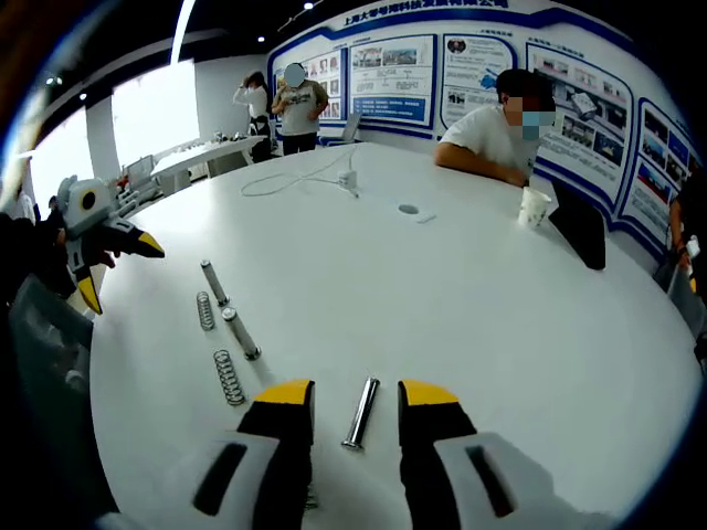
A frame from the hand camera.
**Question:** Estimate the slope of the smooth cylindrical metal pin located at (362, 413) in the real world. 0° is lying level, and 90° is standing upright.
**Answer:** 2°

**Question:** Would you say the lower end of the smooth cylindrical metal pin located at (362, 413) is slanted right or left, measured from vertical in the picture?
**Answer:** left

